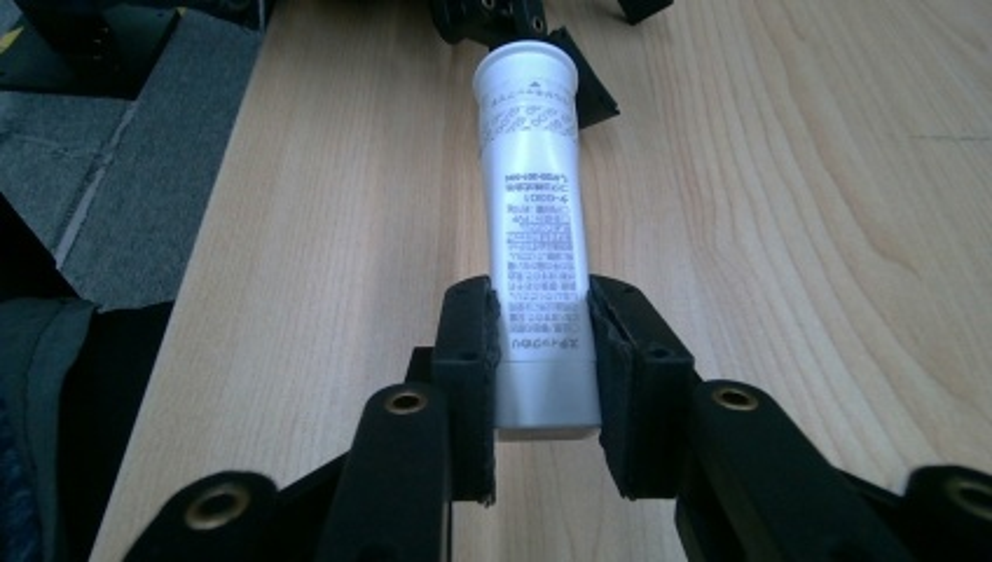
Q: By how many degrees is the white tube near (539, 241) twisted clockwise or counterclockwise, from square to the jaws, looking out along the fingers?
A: Counterclockwise by 3°
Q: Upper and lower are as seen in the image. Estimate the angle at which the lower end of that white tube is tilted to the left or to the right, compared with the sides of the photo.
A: To the right by 3°
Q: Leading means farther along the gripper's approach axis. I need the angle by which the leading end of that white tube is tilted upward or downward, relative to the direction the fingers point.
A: Upward by 63°
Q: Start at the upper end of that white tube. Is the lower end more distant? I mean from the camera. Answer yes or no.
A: No
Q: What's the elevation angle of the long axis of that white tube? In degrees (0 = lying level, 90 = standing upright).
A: 20°
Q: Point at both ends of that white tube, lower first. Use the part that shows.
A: (550, 431) and (528, 41)
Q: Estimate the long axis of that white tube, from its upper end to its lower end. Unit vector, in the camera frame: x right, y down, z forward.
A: (0.04, 0.99, -0.17)
